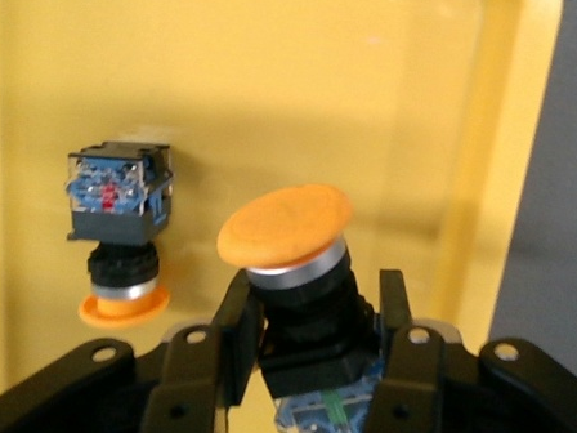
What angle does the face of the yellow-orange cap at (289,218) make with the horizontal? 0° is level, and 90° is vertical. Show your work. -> Normal (right, down, forward): [-0.17, -0.84, -0.52]
Up: [-0.17, 0.36, -0.92]
Result: 78 deg.
